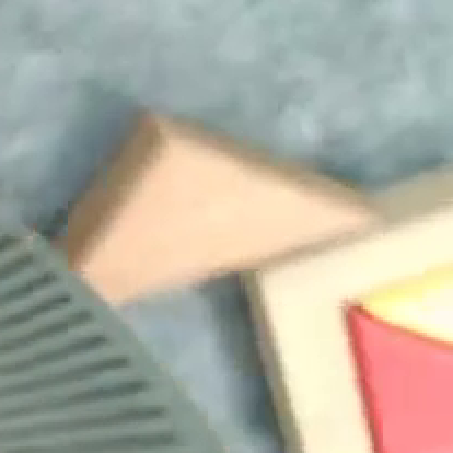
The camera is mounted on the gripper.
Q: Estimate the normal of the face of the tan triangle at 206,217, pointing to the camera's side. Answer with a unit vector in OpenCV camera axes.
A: (0.39, 0.55, -0.74)
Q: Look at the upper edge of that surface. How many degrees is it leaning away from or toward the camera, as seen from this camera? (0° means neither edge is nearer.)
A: 36° toward
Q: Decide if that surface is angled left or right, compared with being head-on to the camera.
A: Right
